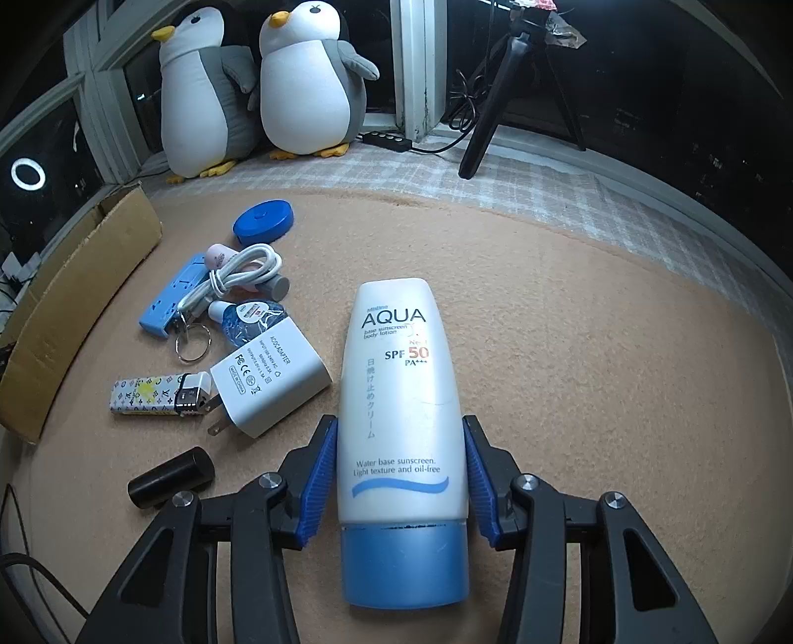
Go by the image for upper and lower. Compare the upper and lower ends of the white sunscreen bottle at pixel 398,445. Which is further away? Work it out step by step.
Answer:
Ends: lower 403,609; upper 394,279
Axis, upper to lower (right, down, forward): x=0.02, y=0.78, z=-0.62
Result: the upper end
